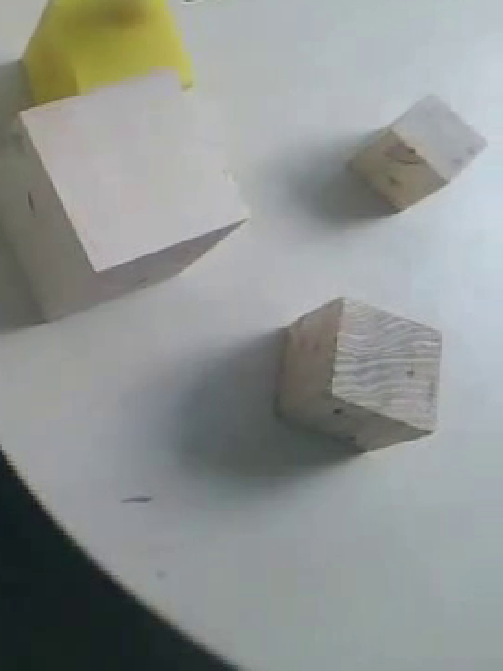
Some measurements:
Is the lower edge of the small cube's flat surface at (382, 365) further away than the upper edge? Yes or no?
No.
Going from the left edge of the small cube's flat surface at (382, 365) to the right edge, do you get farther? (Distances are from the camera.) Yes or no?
Yes.
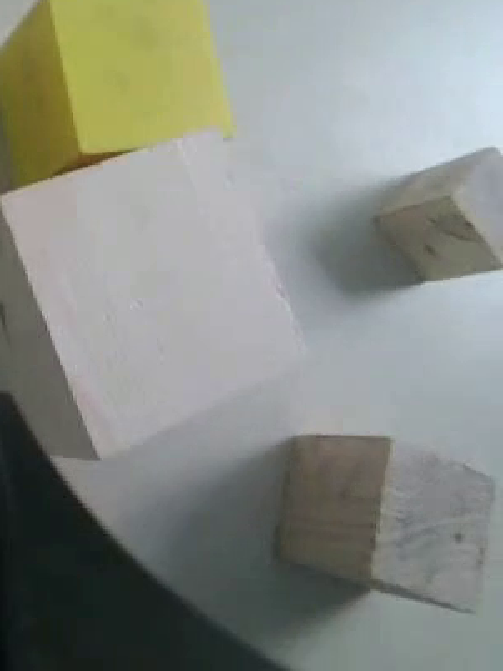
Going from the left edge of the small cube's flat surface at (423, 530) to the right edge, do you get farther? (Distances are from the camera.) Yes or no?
Yes.
